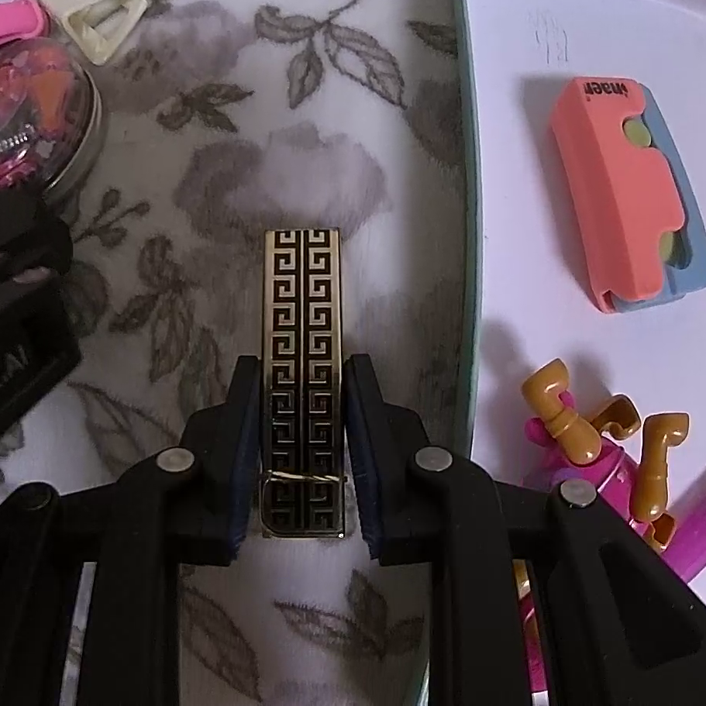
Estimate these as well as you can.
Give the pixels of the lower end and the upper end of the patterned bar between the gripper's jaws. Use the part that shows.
304,537 and 299,229
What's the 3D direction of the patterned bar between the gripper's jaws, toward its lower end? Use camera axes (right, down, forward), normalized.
[0.04, 0.99, -0.12]
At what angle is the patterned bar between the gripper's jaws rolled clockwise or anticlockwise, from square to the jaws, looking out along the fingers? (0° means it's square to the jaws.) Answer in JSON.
{"direction": "anticlockwise", "degrees": 1}
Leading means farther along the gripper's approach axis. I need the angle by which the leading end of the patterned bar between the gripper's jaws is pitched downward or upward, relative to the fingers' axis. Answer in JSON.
{"direction": "up", "degrees": 55}
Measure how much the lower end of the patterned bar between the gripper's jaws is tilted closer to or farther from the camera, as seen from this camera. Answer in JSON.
{"direction": "closer", "degrees": 4}
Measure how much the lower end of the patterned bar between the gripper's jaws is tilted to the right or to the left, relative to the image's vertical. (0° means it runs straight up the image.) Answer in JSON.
{"direction": "right", "degrees": 1}
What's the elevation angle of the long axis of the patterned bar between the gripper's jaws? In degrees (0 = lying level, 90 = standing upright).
1°
